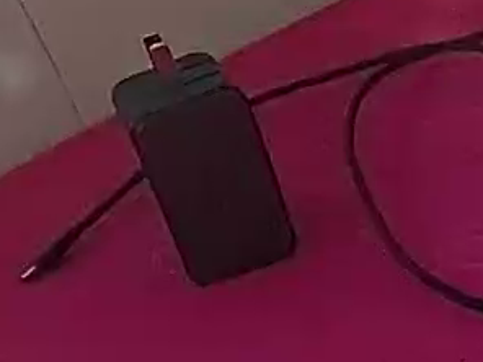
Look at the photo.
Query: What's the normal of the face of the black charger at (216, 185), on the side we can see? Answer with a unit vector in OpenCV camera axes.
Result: (0.24, 0.37, -0.90)
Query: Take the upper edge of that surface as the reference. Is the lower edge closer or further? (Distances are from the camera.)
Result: further
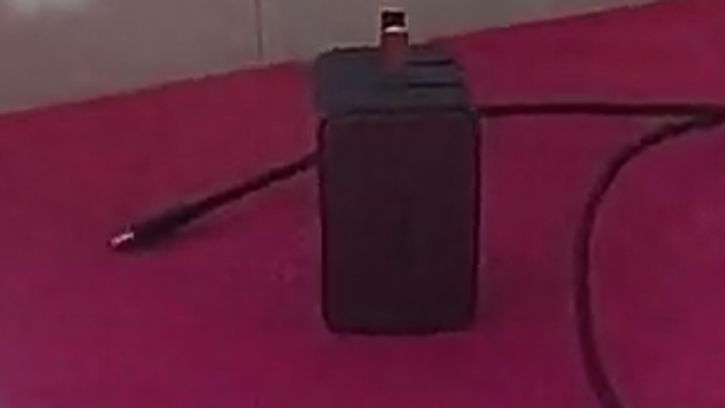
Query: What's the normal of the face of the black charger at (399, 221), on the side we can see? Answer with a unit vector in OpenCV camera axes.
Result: (0.06, 0.48, -0.88)
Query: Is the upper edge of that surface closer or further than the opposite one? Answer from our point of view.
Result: closer
